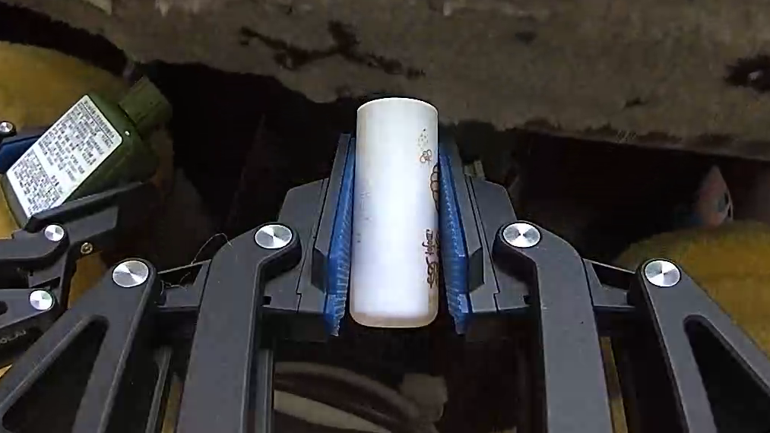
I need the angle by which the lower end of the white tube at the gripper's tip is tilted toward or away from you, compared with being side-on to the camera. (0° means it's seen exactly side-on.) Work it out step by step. Ends: lower column 391, row 327; upper column 396, row 98
Axis, upper to lower (right, down, forward): [-0.03, 0.98, -0.18]
Result: toward me by 11°
